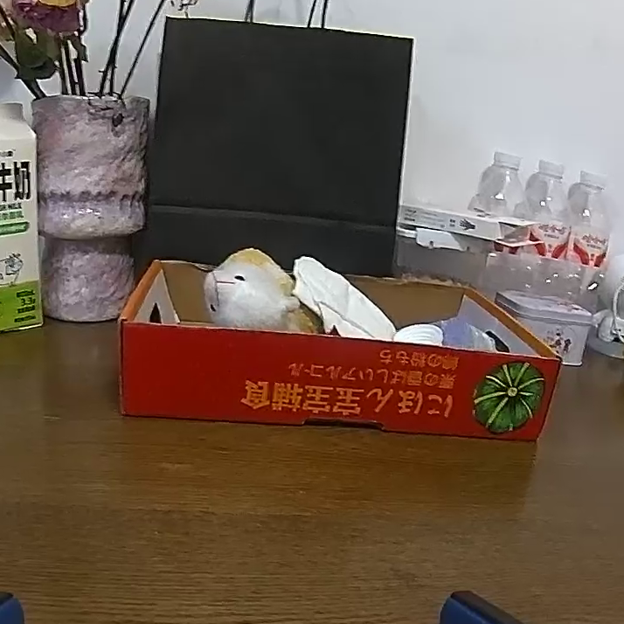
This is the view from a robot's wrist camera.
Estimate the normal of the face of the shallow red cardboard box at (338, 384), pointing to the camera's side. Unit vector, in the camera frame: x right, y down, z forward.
(0.10, 0.31, -0.95)
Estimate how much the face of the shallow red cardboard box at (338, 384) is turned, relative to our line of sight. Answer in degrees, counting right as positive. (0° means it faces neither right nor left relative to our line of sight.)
9
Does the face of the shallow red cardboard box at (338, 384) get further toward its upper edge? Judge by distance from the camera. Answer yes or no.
No.
